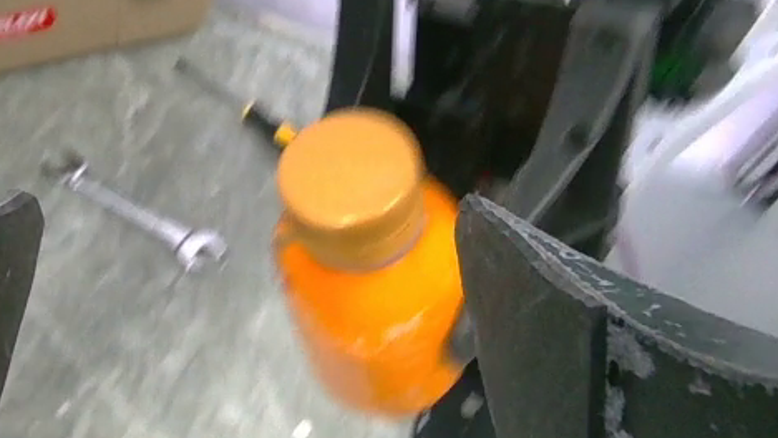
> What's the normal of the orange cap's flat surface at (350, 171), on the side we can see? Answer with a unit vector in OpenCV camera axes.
x=-0.08, y=-0.52, z=-0.85
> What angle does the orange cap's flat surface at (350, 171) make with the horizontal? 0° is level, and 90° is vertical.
24°.
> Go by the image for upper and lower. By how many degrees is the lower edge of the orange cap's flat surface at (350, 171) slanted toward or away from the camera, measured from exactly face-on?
Toward the camera by 35°.
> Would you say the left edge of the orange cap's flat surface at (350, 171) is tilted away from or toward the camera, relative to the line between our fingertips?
Away from the camera.
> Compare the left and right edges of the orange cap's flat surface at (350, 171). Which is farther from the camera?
The left edge.
